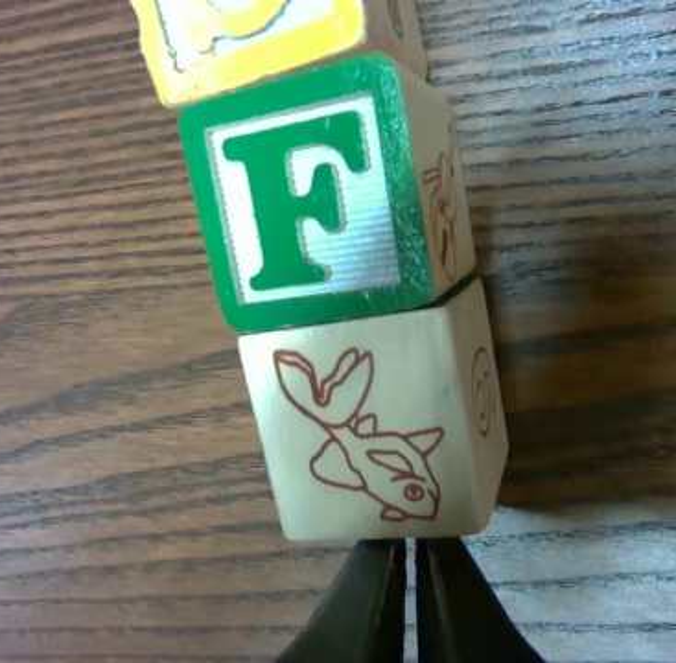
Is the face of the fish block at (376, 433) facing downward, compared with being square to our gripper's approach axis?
No
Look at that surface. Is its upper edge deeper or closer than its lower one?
Closer
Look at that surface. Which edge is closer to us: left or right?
Right
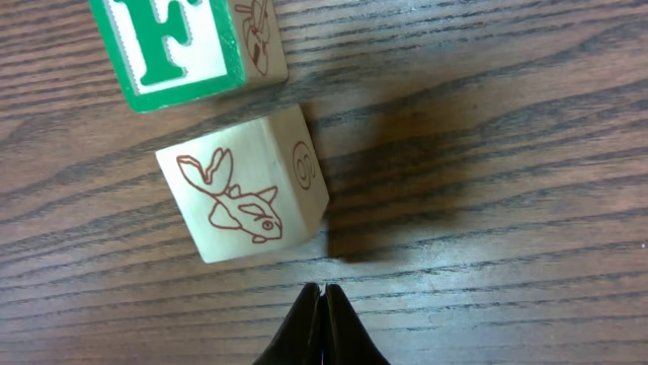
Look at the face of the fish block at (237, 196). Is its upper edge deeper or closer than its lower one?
Closer
